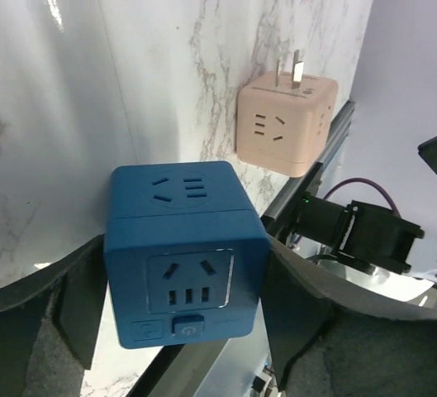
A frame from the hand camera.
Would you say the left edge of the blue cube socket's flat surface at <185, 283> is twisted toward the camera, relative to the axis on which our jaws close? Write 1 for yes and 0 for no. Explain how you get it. Normal (right, down, forward): [0.25, 0.53, -0.81]
Line between the fingertips: [1.00, -0.01, 0.10]
Result: 1
